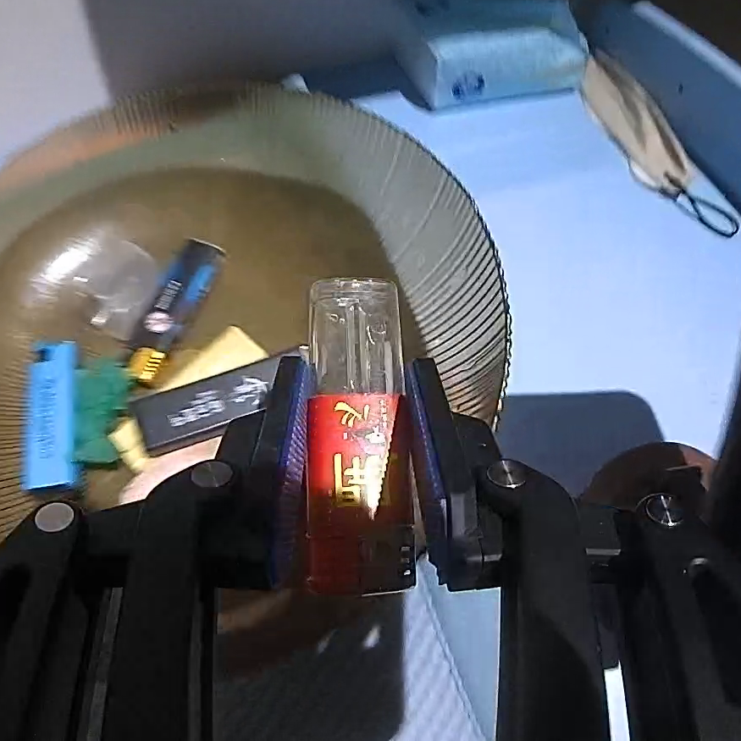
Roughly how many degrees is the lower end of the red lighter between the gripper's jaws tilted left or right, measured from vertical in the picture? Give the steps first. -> Ends: lower (362,594); upper (353,279)
Result: 2 degrees right
